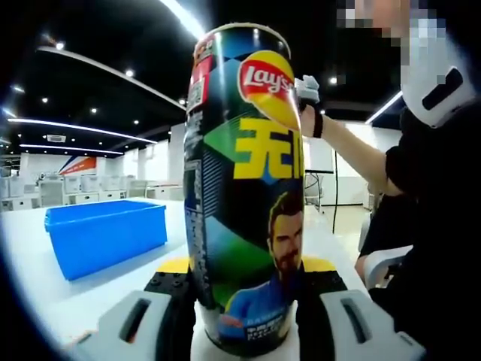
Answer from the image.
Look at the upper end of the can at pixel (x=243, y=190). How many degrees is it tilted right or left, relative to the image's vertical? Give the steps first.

Ends: upper (x=239, y=23); lower (x=250, y=356)
Result: Left by 2°.

